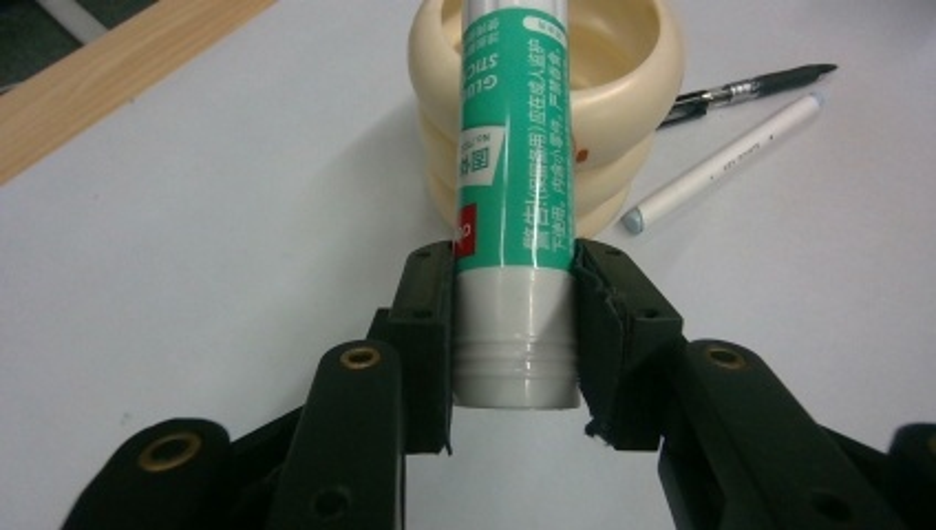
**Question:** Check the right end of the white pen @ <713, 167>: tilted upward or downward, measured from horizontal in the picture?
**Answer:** up

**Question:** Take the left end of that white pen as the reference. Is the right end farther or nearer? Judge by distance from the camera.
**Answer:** farther

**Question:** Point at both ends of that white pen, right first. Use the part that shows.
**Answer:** <821, 97> and <625, 225>

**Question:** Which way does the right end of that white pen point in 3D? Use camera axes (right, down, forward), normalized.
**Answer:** (0.83, -0.51, 0.25)

